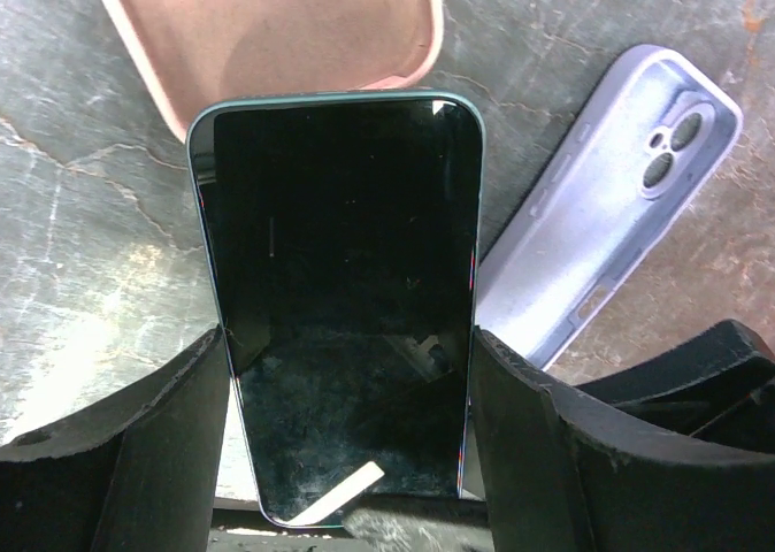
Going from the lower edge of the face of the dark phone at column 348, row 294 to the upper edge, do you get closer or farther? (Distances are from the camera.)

Closer.

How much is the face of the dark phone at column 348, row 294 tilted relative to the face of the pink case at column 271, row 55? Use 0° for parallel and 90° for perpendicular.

25 degrees.

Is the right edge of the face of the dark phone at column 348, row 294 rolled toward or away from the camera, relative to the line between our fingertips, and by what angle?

Toward by 1 degree.

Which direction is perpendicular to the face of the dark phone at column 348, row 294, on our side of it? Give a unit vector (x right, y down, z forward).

(0.04, 0.41, -0.91)

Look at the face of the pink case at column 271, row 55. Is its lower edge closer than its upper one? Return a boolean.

False

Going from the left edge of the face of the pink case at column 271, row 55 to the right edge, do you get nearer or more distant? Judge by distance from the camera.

More distant.

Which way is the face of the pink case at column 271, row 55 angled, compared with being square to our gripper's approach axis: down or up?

Up.

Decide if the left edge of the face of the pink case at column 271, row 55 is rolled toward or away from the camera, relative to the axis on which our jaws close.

Toward.

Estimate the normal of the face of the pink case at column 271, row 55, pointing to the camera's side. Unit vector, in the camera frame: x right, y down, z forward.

(0.39, 0.59, -0.71)

